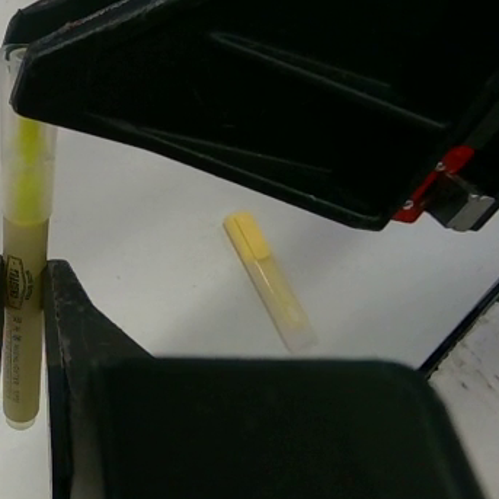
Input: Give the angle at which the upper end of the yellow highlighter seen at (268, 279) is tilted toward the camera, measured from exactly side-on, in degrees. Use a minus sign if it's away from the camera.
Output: -6
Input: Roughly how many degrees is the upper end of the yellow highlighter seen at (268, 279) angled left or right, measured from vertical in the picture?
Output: left by 28°
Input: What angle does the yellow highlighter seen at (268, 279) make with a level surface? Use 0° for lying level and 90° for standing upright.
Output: 3°
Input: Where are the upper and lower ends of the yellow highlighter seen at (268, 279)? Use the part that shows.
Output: (233, 213) and (305, 349)
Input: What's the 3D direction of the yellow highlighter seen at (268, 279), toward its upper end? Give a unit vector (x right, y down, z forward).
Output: (-0.44, -0.89, 0.15)
